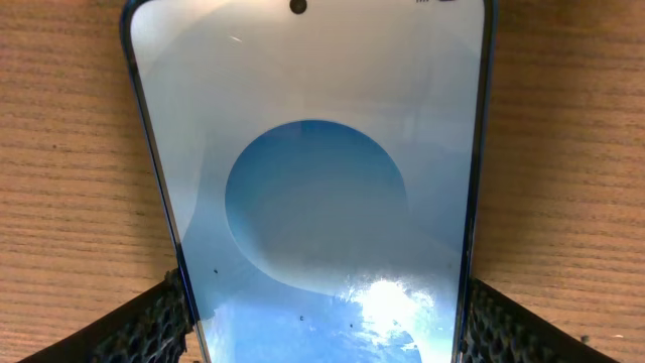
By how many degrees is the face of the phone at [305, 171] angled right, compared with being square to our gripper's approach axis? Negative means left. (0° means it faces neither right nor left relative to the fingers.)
-2
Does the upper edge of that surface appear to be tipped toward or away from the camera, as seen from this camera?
toward the camera
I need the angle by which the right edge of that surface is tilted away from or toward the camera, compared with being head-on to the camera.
6° toward the camera
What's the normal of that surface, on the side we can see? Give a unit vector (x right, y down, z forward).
[-0.05, 0.34, -0.94]
